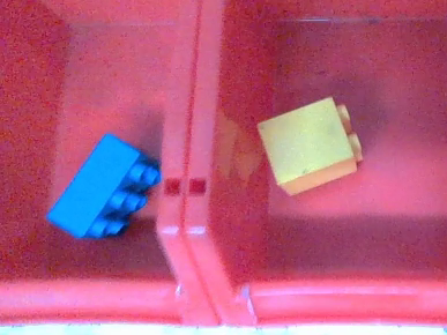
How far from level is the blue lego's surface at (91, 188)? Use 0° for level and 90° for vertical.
2°

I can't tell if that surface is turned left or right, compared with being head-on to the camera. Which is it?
left

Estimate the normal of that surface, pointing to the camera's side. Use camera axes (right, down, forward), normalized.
x=-0.30, y=-0.20, z=-0.93

